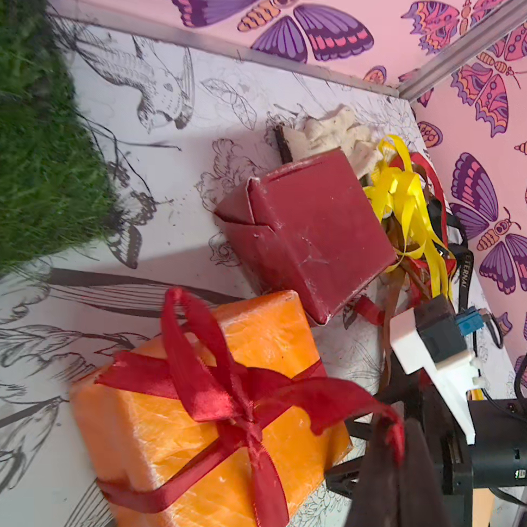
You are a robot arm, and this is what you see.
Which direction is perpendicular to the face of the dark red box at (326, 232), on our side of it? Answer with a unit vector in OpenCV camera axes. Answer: x=0.50, y=-0.28, z=-0.82
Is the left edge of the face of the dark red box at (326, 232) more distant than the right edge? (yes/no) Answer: no
